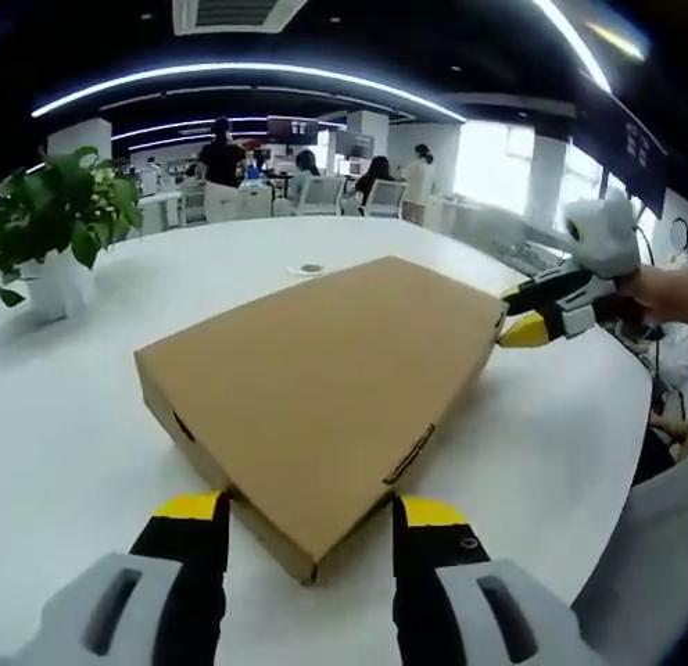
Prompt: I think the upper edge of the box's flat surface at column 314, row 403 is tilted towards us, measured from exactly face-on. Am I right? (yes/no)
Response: No.

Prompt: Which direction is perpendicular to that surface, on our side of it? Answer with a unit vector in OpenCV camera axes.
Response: x=0.13, y=-0.83, z=-0.55

